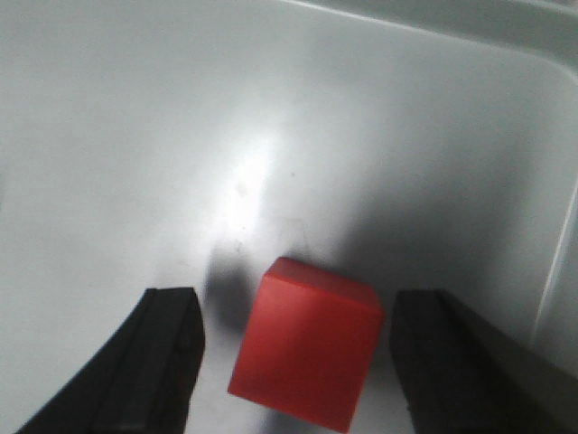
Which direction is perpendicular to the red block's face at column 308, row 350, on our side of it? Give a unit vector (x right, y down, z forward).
(-0.10, 0.01, -1.00)
